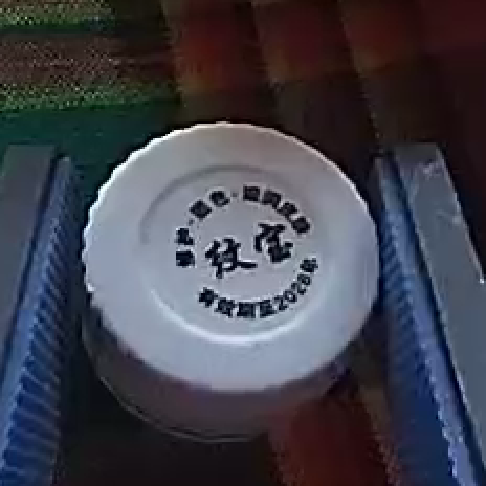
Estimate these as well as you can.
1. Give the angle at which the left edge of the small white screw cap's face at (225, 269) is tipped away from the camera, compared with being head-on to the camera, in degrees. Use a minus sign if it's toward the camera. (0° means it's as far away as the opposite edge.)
-6
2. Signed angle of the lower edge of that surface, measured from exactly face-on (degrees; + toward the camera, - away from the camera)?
18
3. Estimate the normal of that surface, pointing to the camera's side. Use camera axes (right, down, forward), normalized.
x=0.12, y=-0.33, z=-0.94
